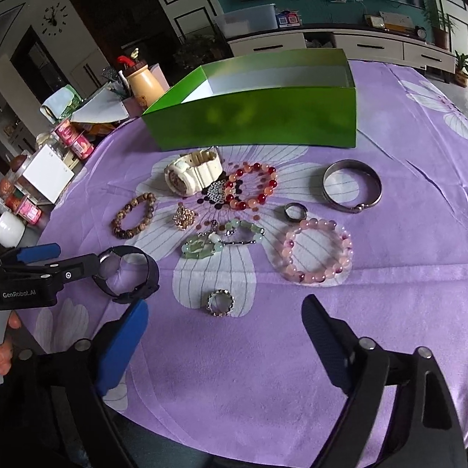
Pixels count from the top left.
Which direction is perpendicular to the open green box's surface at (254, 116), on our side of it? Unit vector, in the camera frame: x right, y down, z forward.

[-0.33, 0.84, -0.42]

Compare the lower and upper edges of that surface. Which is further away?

lower

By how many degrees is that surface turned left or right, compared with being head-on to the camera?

18 deg left

